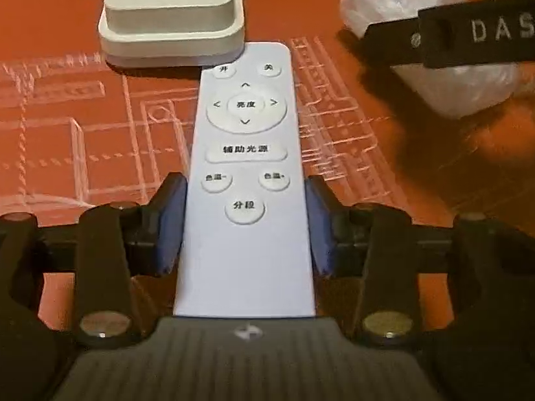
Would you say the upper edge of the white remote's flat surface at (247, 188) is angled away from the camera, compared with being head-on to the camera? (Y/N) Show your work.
Normal (right, down, forward): (0.00, -0.66, -0.75)
Result: Y
